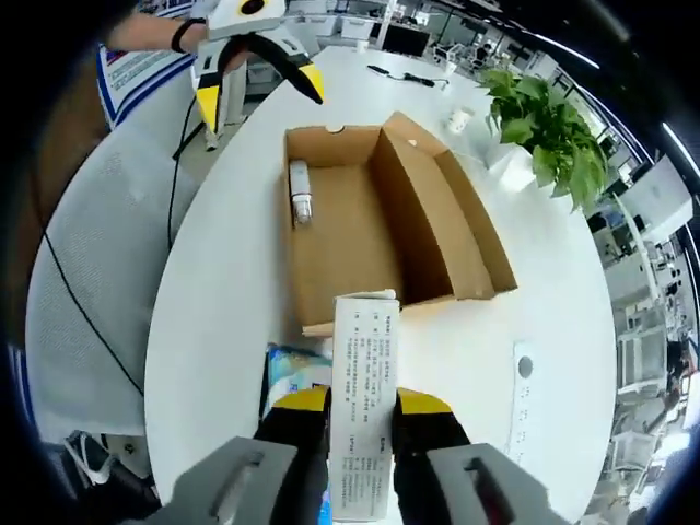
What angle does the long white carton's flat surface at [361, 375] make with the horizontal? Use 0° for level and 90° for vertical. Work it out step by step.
Normal (right, down, forward): (0.03, -0.41, -0.91)
Up: (0.13, -0.42, -0.90)
Result: 6°
